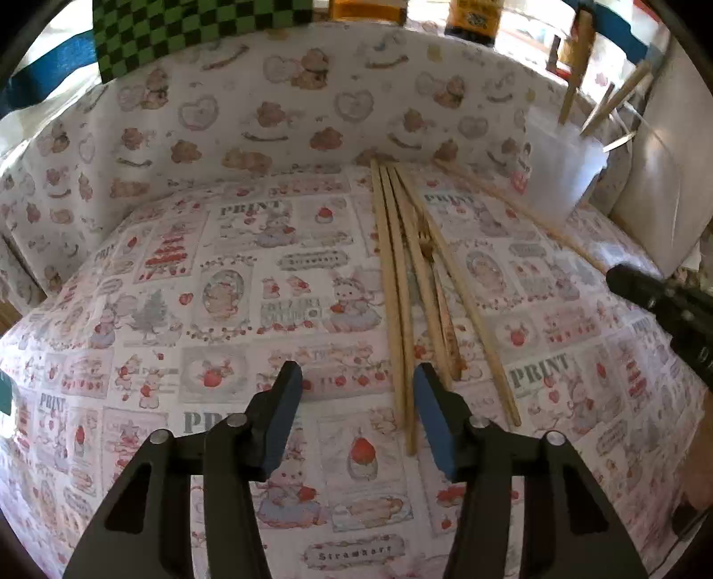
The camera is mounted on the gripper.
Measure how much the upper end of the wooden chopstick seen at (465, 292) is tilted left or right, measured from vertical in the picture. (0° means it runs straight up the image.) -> 25 deg left
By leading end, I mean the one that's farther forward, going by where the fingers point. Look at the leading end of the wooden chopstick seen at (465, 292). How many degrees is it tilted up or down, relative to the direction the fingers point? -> 41 deg up
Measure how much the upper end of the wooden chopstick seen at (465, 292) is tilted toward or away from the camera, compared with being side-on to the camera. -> 35 deg away from the camera
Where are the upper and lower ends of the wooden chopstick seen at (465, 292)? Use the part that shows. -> (395, 165) and (516, 427)
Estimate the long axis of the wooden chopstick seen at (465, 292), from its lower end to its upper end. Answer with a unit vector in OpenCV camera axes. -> x=-0.19, y=-0.80, z=0.57
